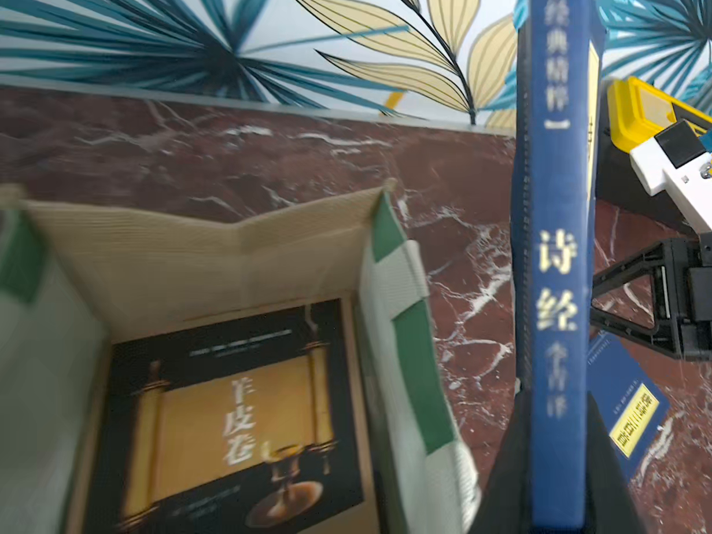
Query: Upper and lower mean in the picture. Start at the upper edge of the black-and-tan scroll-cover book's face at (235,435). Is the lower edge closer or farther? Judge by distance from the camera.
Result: closer
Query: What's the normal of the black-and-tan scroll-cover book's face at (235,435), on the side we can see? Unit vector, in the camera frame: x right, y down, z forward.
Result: x=-0.01, y=-0.47, z=-0.88
